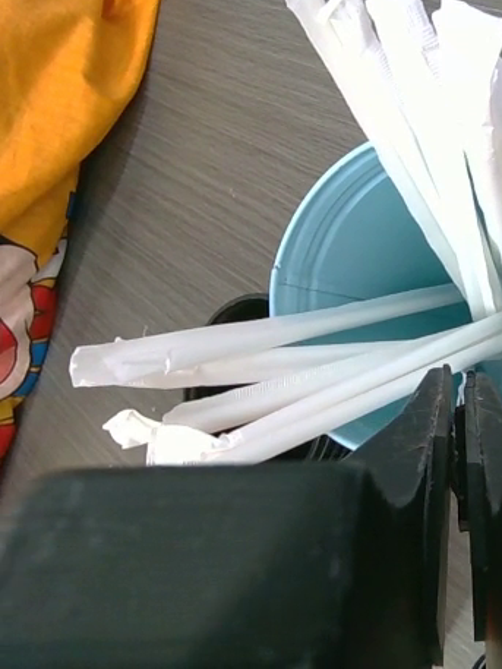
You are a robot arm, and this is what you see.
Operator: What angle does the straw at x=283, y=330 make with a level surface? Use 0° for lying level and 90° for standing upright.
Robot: 71°
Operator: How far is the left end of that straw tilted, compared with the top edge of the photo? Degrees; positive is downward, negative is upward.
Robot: 12
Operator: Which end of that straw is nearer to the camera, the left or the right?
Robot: left
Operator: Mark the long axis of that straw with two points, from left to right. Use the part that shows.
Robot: x=70, y=374 and x=460, y=293
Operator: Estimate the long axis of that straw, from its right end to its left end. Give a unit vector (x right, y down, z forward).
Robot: (-0.85, 0.18, -0.49)
